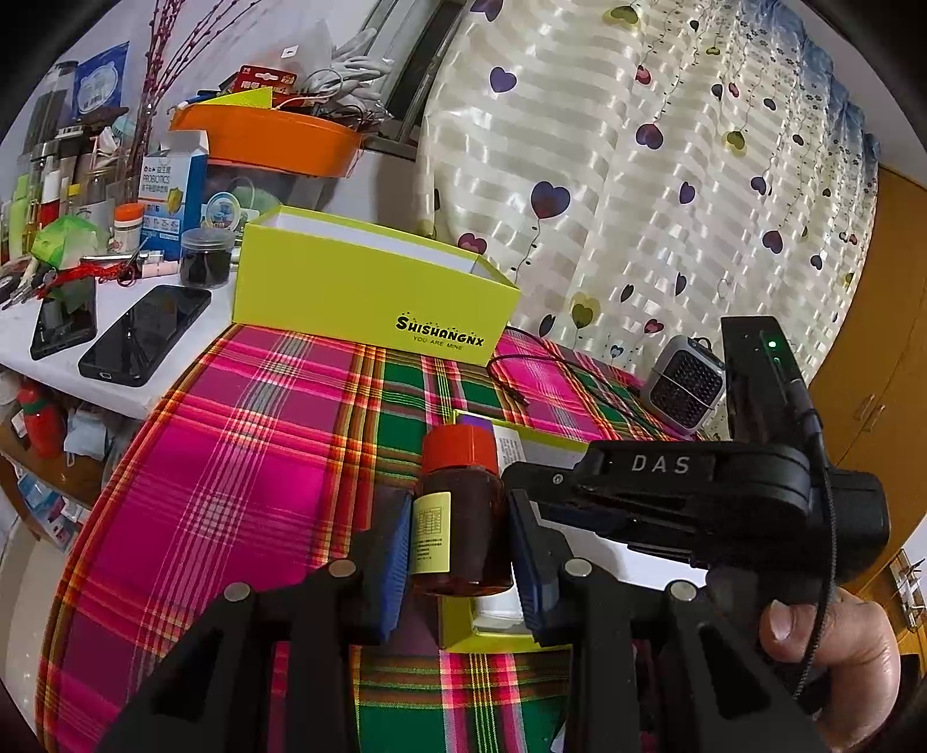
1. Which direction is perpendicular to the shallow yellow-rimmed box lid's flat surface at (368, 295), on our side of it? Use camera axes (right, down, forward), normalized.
x=0.26, y=0.56, z=-0.78
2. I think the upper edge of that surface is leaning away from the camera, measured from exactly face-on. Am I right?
No
